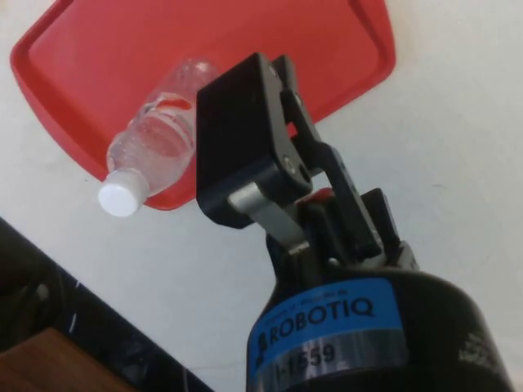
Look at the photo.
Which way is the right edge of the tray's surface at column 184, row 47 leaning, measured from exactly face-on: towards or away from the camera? Towards.
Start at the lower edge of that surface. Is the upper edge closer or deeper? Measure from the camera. Closer.
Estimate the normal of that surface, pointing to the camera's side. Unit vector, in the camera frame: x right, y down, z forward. [-0.15, 0.56, -0.81]
